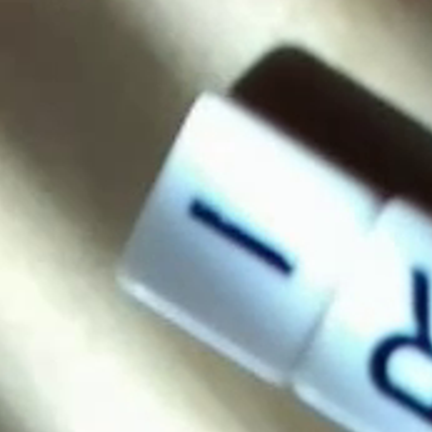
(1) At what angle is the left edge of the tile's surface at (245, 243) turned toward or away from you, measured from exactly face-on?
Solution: 15 degrees away
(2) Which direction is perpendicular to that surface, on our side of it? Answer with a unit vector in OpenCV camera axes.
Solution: (-0.27, 0.00, -0.96)
